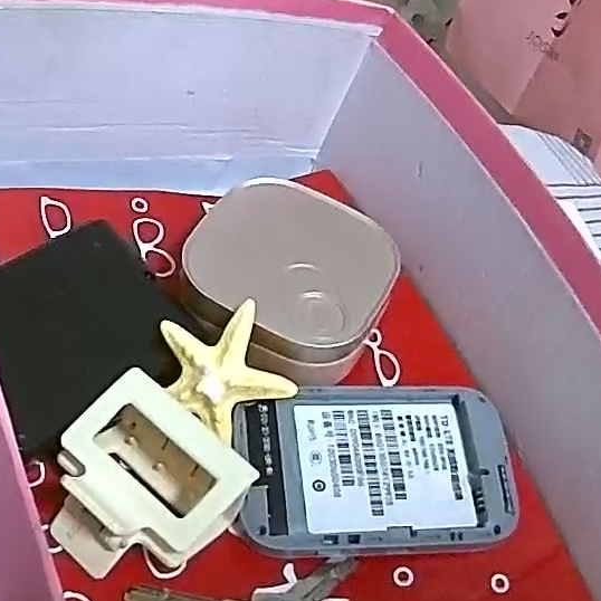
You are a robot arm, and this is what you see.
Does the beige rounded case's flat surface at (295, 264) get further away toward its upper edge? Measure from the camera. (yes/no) Yes.
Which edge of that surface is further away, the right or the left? The right edge.
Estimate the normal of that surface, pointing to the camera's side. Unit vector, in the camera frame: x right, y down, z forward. [0.18, -0.63, -0.76]
